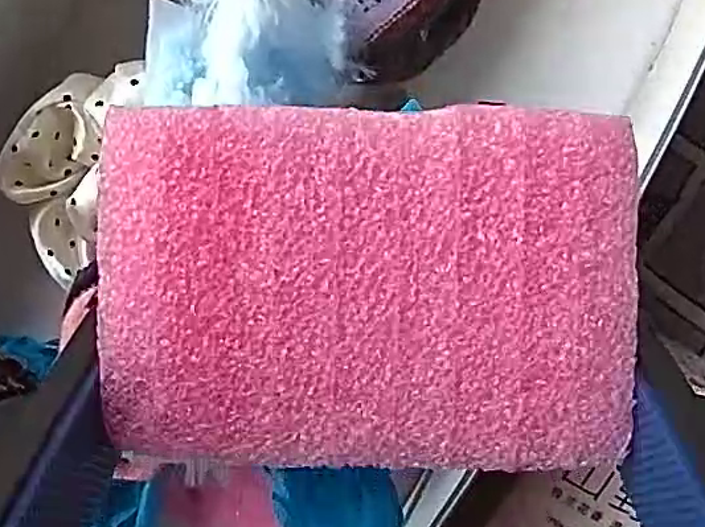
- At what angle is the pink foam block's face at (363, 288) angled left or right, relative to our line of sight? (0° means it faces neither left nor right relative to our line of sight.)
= left by 3°
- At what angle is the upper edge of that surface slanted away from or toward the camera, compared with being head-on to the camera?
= toward by 4°
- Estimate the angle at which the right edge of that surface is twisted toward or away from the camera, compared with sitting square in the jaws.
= toward by 3°
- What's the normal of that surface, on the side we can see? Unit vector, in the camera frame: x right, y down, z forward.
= (-0.07, 0.04, -1.00)
